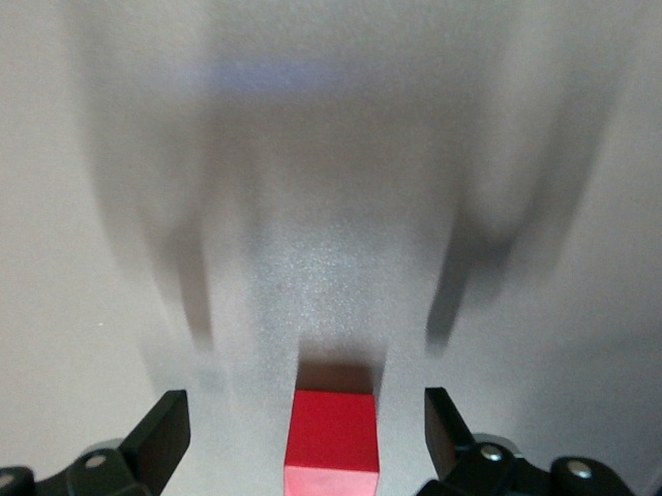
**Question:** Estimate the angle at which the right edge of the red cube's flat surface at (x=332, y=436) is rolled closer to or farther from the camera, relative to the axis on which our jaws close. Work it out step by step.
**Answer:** Normal (right, down, forward): x=0.05, y=-0.89, z=-0.45
Line between the fingertips: x=1.00, y=-0.01, z=0.00
Result: farther from the camera by 4 deg

